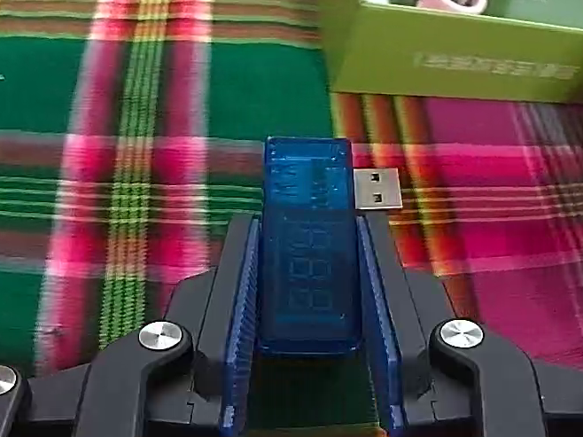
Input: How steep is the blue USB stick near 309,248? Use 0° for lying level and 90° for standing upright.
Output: 5 degrees
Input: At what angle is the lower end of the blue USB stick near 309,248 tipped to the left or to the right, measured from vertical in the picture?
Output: To the right by 1 degree
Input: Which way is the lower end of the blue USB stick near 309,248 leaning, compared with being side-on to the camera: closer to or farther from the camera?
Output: Closer to the camera
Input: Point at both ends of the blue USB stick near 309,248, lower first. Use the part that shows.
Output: 311,356 and 306,138
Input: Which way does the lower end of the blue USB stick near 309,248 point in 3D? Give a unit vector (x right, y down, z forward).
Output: (0.01, 0.94, -0.35)
